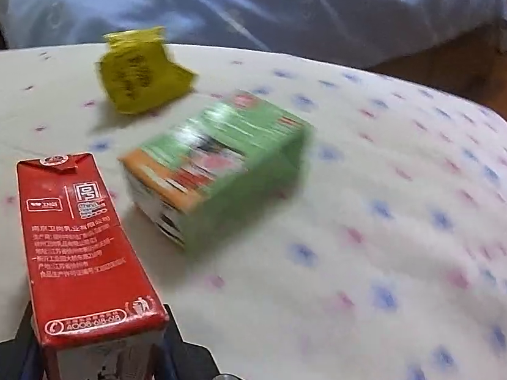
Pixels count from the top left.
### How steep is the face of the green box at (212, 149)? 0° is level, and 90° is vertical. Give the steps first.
Normal (right, down, forward): x=0.02, y=-0.68, z=-0.73
Up: x=0.05, y=-0.71, z=-0.70
Result: 3 degrees

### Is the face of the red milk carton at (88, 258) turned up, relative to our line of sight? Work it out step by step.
Normal (right, down, forward): x=0.20, y=-0.82, z=-0.53
Result: Yes

